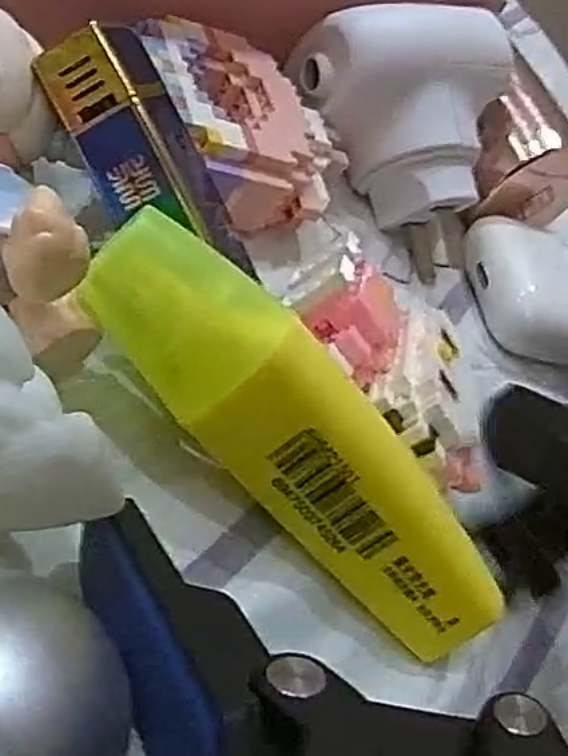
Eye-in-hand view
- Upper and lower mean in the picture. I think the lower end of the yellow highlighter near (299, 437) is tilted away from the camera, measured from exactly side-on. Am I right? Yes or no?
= yes
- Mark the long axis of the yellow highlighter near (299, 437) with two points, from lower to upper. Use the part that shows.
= (474, 642) and (107, 240)
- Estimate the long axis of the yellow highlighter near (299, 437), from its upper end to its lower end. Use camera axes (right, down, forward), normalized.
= (0.65, 0.67, 0.35)
